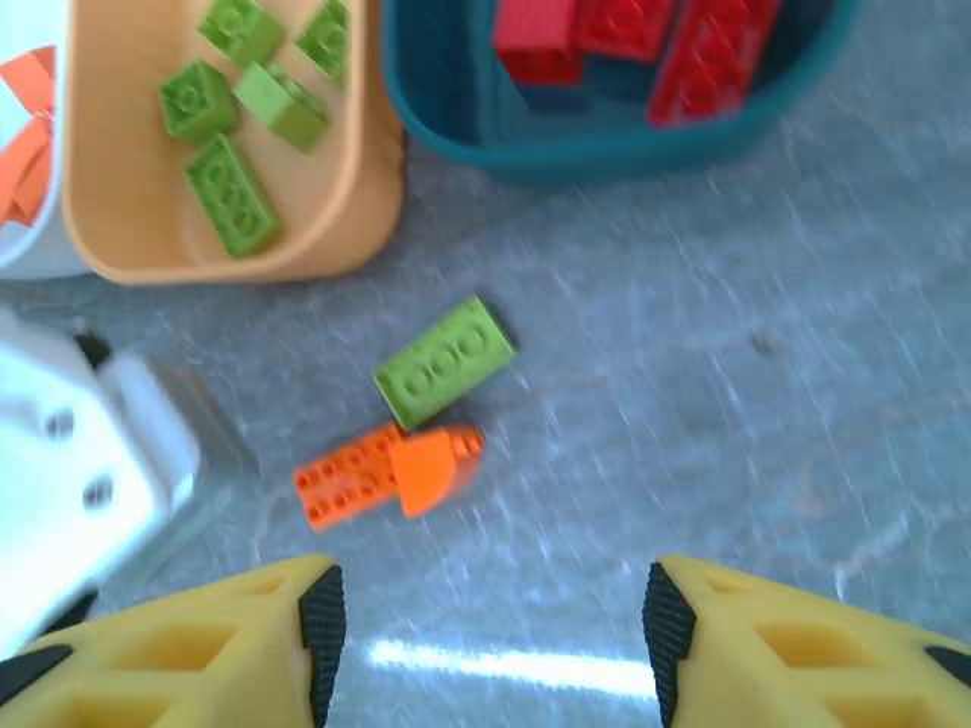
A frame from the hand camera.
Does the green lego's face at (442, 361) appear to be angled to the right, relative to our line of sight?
no
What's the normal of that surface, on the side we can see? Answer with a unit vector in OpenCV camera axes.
(-0.36, -0.06, -0.93)
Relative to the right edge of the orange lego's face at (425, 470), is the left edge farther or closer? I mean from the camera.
farther
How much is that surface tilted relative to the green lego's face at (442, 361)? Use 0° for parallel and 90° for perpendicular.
2 degrees
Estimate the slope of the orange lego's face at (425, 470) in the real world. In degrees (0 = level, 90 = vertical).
1 degree
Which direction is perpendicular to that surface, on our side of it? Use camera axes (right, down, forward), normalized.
(-0.32, -0.05, -0.95)
